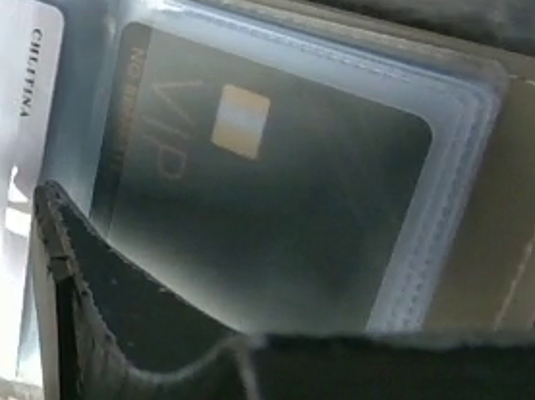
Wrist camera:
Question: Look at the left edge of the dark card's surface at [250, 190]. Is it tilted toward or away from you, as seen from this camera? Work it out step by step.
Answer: Normal (right, down, forward): [-0.37, 0.24, -0.90]
Result: away from me

